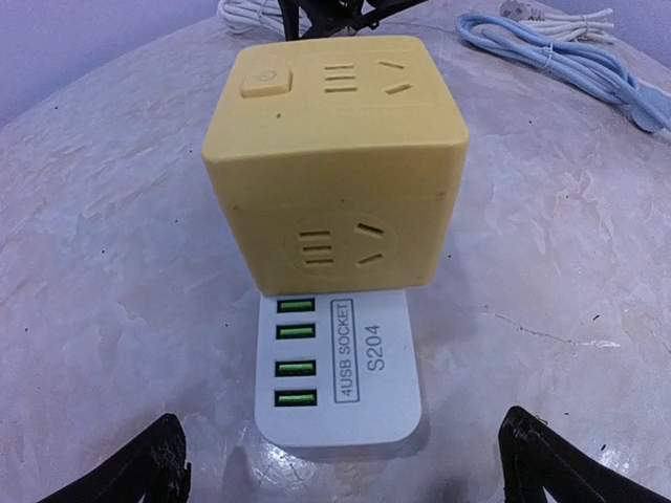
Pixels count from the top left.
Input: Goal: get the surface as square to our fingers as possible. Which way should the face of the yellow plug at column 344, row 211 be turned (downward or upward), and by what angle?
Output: turn it 27 deg upward
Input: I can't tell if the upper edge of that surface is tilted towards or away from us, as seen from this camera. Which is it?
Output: towards us
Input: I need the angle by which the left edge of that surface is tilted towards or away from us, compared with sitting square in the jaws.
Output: 1 deg towards us
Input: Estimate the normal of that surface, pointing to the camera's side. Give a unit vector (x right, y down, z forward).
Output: (0.02, 0.80, -0.60)
